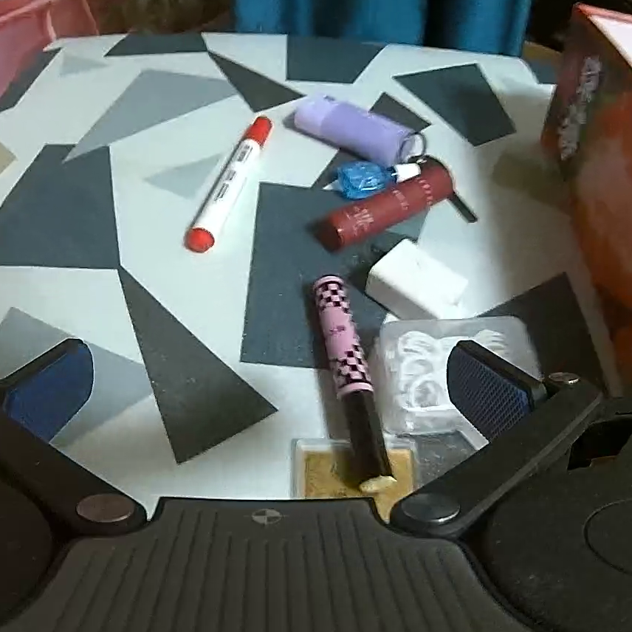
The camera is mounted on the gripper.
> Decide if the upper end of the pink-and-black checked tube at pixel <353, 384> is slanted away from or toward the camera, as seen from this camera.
away
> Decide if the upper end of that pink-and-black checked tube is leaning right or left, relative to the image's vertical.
left
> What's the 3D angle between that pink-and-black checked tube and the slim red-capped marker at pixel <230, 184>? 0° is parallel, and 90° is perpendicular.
23°
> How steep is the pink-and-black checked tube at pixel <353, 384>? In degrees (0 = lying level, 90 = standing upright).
0°
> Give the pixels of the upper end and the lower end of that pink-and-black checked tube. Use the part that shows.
<325, 276> and <380, 492>
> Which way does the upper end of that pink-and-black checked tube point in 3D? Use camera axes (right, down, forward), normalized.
(-0.18, -0.78, 0.59)
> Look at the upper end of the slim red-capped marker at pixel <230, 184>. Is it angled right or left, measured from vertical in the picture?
right
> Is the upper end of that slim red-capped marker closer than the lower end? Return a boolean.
false
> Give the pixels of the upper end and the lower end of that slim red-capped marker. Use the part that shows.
<267, 118> and <193, 251>
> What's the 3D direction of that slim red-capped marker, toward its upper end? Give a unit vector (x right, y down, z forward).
(0.22, -0.75, 0.62)
